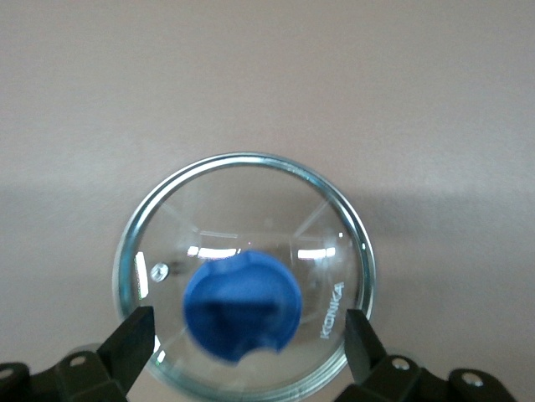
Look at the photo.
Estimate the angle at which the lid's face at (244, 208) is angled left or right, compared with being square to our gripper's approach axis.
2 degrees right
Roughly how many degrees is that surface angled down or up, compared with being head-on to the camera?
1 degree down
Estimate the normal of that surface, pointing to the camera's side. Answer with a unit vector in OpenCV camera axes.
[0.03, -0.01, -1.00]
